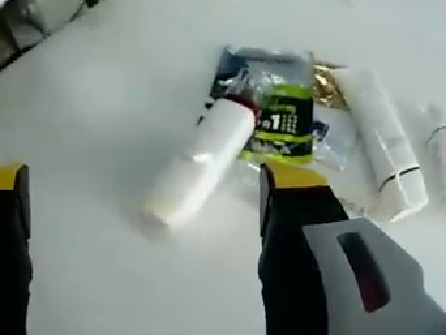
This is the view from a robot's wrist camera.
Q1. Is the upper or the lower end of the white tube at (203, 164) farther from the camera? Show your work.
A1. Ends: lower (157, 220); upper (245, 105)
Axis, upper to lower (right, down, forward): [-0.52, 0.77, -0.37]
Result: the upper end

